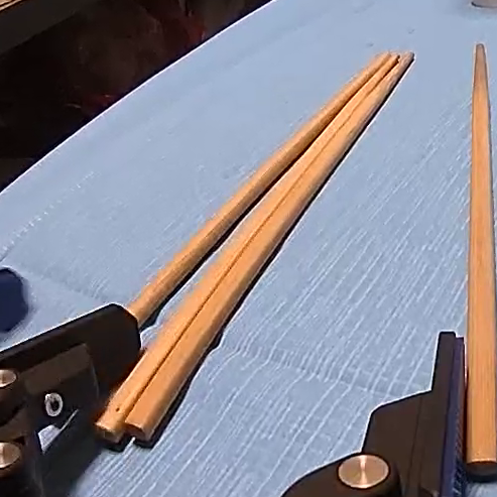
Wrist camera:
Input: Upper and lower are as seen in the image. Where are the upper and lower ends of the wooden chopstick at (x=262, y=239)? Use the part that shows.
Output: (x=408, y=51) and (x=131, y=433)
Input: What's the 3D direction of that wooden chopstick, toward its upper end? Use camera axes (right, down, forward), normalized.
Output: [0.45, -0.59, 0.67]
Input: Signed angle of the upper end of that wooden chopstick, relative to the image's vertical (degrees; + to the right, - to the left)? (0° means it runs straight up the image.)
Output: 36
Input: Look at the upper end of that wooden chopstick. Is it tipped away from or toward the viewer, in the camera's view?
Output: away
